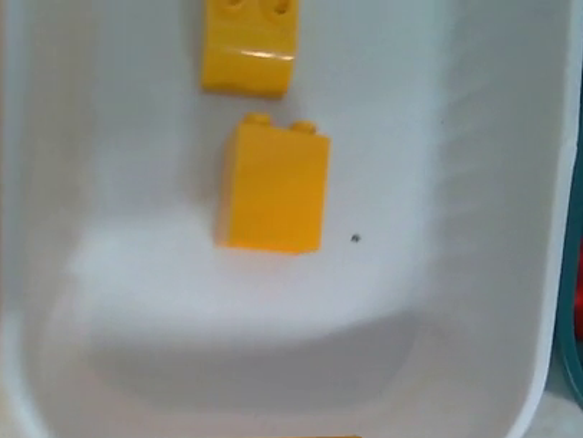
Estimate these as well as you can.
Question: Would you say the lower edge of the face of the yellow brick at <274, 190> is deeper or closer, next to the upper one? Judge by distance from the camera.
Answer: Closer.

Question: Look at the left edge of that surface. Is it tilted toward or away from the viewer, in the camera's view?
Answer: Toward the viewer.

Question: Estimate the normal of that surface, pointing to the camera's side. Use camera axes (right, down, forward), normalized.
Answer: (0.23, -0.10, -0.97)

